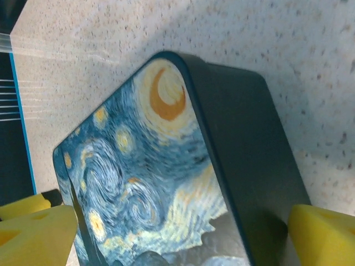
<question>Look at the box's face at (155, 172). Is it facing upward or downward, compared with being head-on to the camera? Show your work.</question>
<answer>Normal (right, down, forward): [-0.68, 0.13, -0.72]
Result: down</answer>
